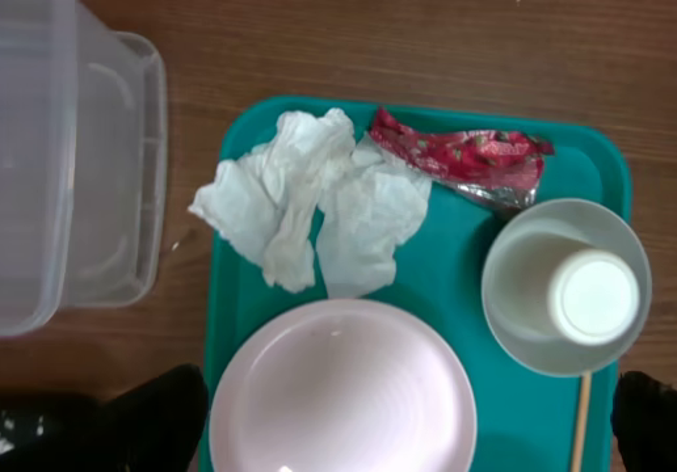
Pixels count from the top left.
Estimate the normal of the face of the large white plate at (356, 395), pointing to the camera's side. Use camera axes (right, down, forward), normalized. x=-0.06, y=0.05, z=-1.00
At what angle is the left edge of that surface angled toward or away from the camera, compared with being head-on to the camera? 1° away from the camera.
